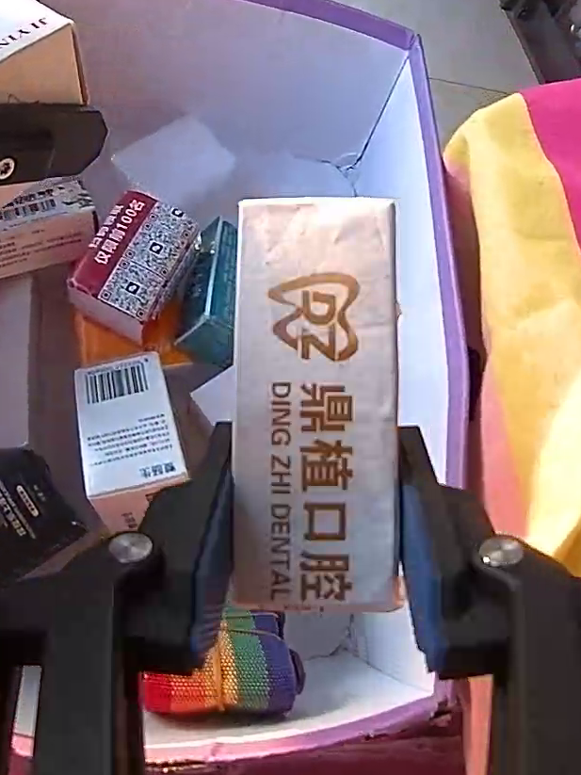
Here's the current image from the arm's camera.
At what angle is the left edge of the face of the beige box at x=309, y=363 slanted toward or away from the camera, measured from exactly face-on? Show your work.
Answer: Normal (right, down, forward): [-0.05, -0.05, -1.00]
Result: 1° away from the camera
